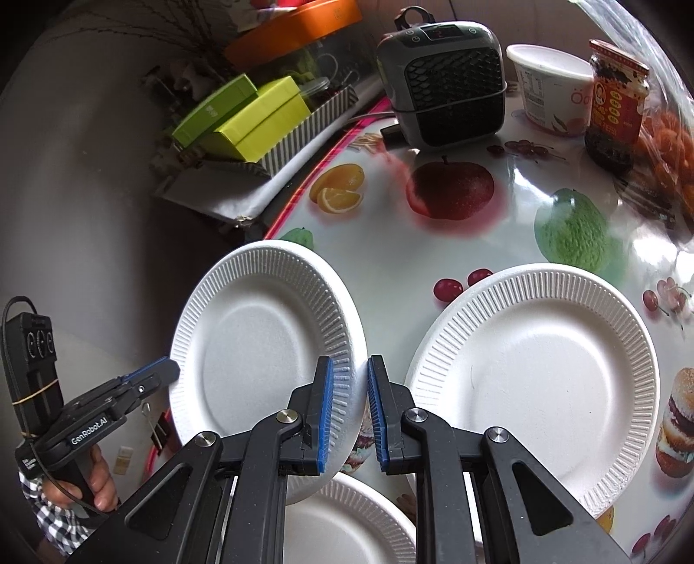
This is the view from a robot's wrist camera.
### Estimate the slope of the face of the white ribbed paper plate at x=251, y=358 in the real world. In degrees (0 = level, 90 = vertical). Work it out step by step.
Normal (right, down, forward): x=-0.43, y=-0.33, z=-0.84
Up: x=-0.40, y=-0.46, z=-0.79
Result: 8 deg

